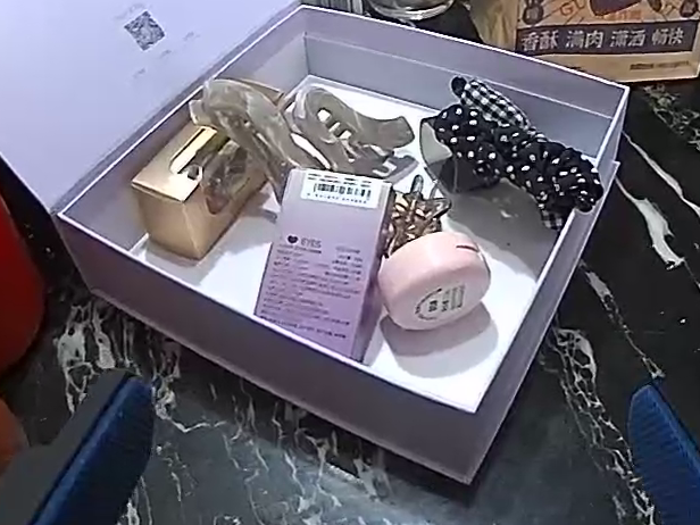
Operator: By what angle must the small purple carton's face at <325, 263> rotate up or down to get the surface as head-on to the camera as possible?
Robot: turn it 12 degrees down
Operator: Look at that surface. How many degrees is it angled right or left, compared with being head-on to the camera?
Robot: 15 degrees left
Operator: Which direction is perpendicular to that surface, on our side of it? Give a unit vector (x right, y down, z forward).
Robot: x=-0.23, y=-0.21, z=-0.95
